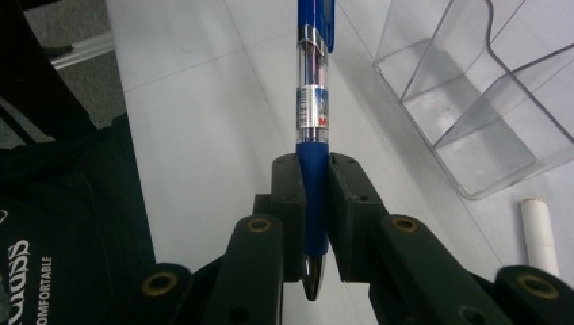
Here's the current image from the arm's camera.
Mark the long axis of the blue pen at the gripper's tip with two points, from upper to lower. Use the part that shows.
(312,0) and (314,300)
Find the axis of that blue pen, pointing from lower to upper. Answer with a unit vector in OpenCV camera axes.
x=-0.01, y=-1.00, z=-0.04
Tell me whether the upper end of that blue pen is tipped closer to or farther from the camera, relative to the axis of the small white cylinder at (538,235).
closer
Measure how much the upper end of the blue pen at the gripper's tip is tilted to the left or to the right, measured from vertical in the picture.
0 degrees
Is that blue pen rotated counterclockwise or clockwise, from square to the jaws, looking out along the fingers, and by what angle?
CCW by 1 degree
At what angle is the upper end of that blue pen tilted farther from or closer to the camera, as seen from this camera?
closer by 1 degree
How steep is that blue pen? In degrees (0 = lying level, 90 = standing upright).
23 degrees
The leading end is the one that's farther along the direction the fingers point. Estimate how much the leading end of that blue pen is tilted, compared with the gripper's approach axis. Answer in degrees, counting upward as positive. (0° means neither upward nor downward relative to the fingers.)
75
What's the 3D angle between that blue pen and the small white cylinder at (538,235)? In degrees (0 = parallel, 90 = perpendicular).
23 degrees
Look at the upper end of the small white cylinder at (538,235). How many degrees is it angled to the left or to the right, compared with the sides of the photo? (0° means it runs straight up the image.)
left by 9 degrees
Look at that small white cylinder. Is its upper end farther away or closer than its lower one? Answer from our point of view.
farther away
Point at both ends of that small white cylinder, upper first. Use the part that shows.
(533,198) and (544,274)
